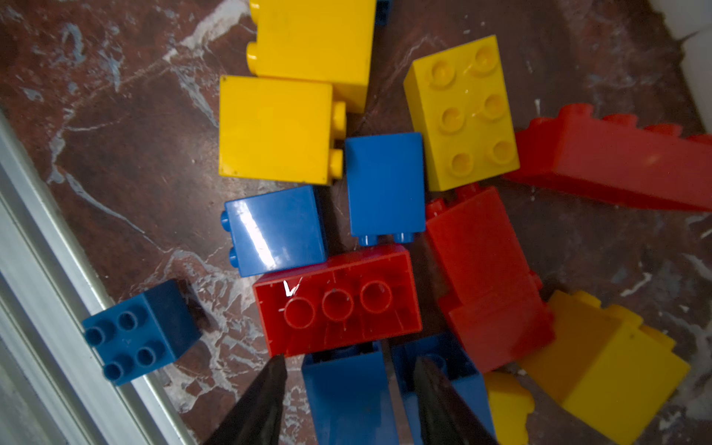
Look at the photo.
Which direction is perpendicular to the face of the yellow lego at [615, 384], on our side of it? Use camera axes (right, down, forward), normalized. x=0.01, y=0.10, z=-1.00
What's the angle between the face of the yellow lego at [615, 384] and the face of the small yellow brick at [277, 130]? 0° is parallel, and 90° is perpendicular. 1 deg
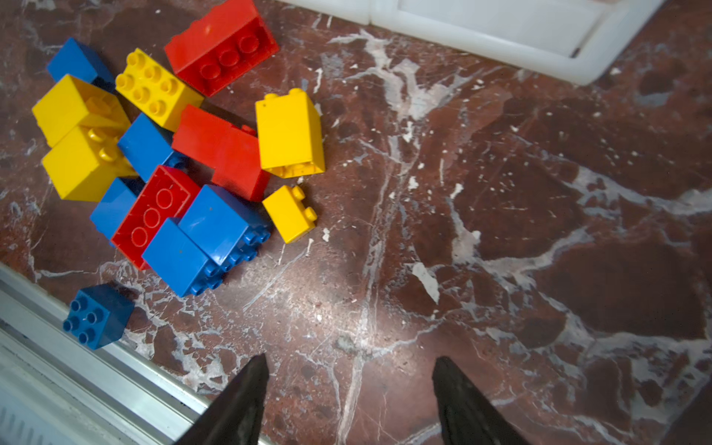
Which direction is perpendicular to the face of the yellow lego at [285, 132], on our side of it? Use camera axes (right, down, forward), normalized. x=-0.14, y=0.00, z=-0.99
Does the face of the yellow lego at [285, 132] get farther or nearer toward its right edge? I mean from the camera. nearer
